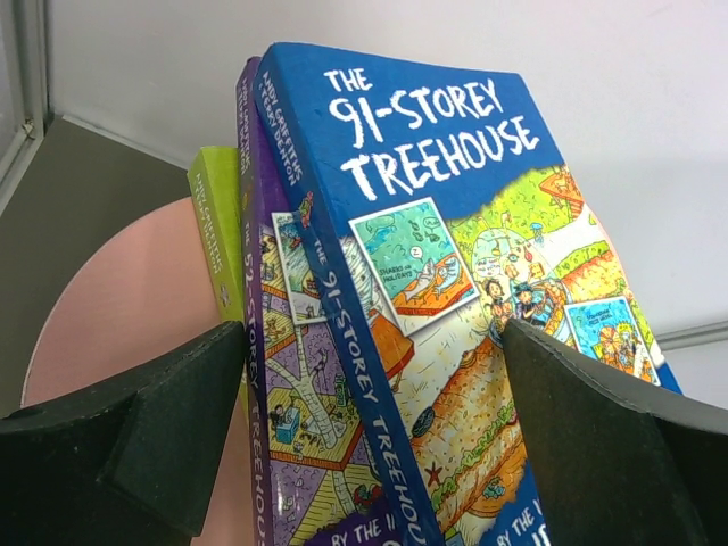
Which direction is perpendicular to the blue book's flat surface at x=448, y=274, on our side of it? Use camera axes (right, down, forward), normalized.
[0.44, -0.28, -0.85]
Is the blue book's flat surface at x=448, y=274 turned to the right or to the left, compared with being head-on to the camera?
right
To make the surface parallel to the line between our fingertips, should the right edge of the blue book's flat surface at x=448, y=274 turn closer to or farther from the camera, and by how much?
turn it 28° closer to the camera
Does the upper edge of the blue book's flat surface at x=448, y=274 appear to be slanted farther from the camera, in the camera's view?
yes
